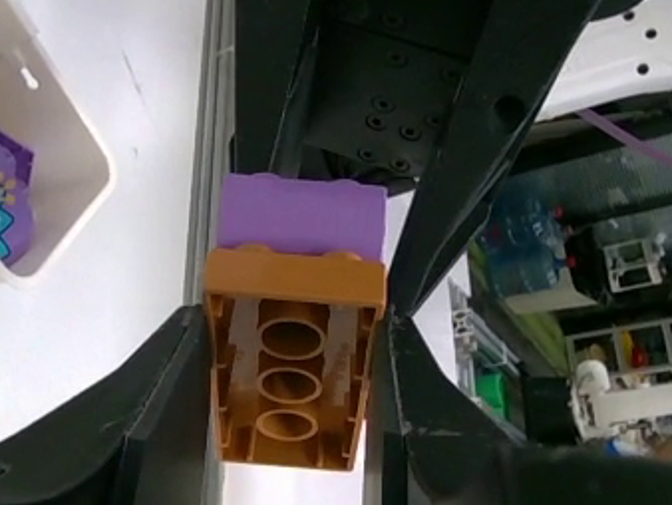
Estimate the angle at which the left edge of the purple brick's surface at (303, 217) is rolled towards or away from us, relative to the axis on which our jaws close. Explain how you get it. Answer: Normal (right, down, forward): x=0.02, y=-0.45, z=-0.89
Line between the fingertips: x=1.00, y=0.01, z=0.04
Result: Away from us by 1°.
